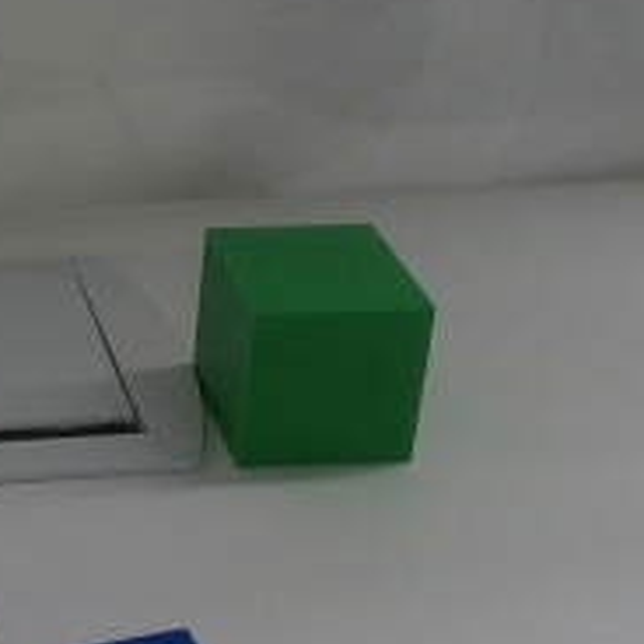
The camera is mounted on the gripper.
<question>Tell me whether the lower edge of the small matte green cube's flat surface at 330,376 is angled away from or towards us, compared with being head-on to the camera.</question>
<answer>Away</answer>
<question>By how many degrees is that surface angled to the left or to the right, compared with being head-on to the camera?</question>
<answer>Right by 20 degrees</answer>
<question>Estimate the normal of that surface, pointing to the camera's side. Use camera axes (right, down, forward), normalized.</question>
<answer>(0.29, 0.48, -0.83)</answer>
